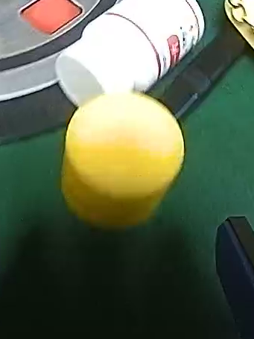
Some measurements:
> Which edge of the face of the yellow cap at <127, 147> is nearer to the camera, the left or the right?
left
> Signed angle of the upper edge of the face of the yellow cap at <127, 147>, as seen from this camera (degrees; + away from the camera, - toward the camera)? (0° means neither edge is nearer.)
27
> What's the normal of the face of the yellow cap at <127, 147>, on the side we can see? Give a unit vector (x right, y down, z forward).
(0.19, -0.40, -0.90)
